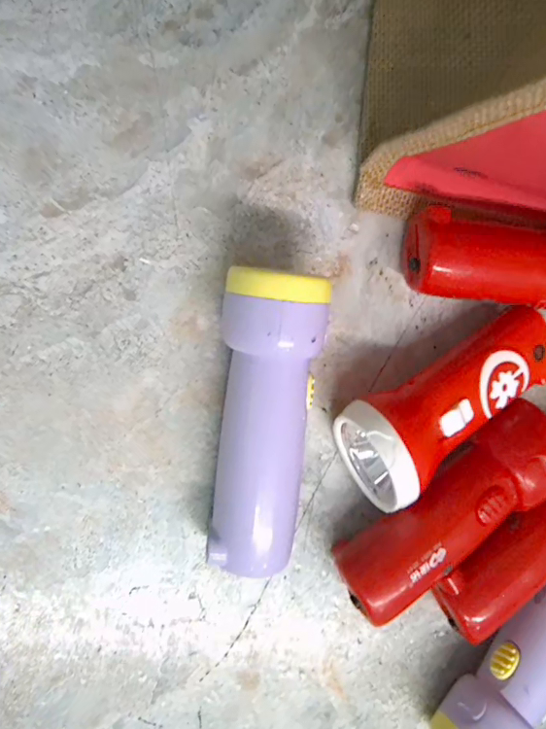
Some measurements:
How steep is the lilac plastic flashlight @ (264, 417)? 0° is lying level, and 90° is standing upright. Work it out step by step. Ends: upper (282, 272); lower (244, 576)
Axis, lower to upper (right, down, forward): (0.13, -0.96, -0.25)
Up: (0.31, 0.14, -0.94)
Result: 8°.
